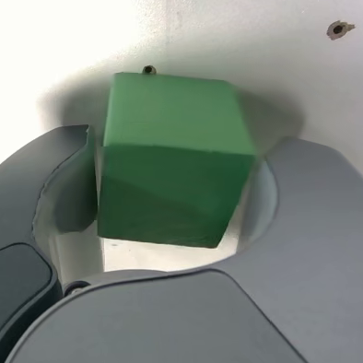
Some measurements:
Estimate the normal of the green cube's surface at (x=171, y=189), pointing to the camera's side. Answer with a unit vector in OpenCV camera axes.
x=0.09, y=0.62, z=-0.78
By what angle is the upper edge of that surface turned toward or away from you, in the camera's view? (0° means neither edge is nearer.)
toward me by 40°
